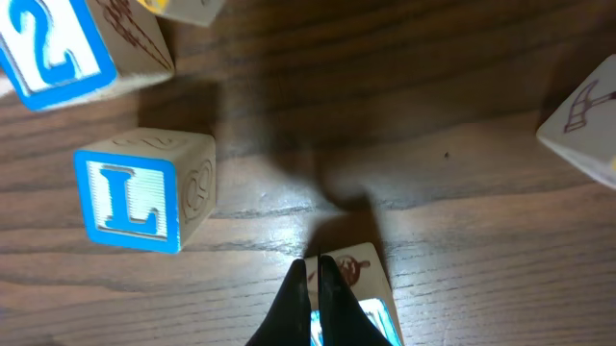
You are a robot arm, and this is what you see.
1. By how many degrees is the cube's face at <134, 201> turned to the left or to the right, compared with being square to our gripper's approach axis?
5 degrees left.
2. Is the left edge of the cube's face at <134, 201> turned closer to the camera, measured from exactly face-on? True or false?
False.
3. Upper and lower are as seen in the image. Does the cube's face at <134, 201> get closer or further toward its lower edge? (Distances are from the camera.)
Further.
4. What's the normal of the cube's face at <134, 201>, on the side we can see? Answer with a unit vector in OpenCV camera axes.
[-0.09, 0.32, -0.95]
